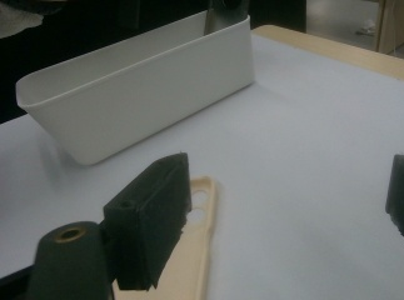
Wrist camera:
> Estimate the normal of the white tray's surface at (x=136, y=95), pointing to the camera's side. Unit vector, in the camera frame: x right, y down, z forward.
(0.45, 0.51, -0.73)
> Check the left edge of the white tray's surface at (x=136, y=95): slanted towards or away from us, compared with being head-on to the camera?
towards
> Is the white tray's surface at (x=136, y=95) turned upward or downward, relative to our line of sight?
down
